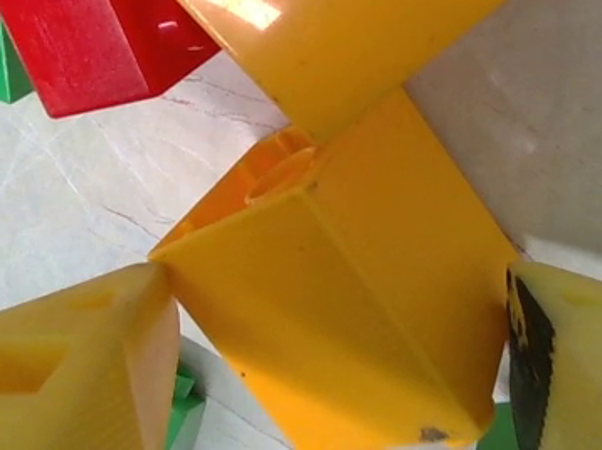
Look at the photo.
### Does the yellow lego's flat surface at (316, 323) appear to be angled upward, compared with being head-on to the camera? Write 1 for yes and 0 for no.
0

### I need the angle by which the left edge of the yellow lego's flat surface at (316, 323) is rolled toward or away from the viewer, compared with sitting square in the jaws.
21° away

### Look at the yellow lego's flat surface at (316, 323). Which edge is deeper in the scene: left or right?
left

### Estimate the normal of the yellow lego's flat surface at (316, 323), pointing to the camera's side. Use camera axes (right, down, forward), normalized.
(-0.39, 0.59, -0.71)

